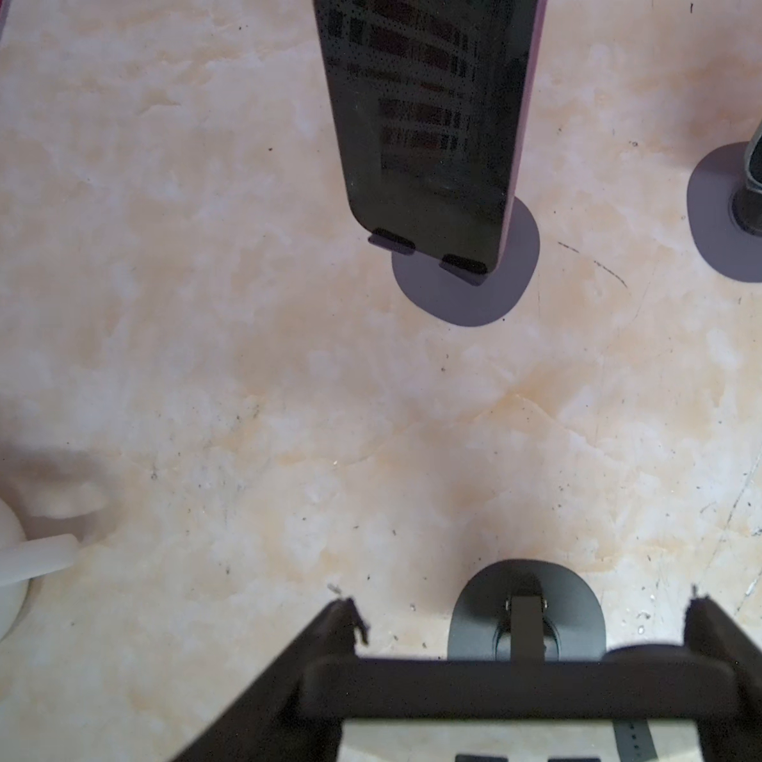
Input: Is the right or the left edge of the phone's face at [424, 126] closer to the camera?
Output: Right.
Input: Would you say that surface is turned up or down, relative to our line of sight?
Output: Down.
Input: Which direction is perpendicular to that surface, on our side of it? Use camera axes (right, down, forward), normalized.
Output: x=-0.44, y=0.79, z=-0.43
